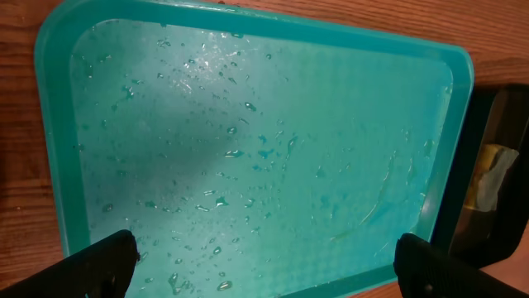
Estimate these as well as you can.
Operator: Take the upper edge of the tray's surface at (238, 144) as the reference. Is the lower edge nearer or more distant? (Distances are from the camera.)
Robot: more distant
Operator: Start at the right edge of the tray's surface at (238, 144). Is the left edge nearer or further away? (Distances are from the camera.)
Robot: nearer
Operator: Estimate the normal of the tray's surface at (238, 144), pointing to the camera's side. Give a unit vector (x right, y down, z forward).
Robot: (0.39, 0.27, -0.88)
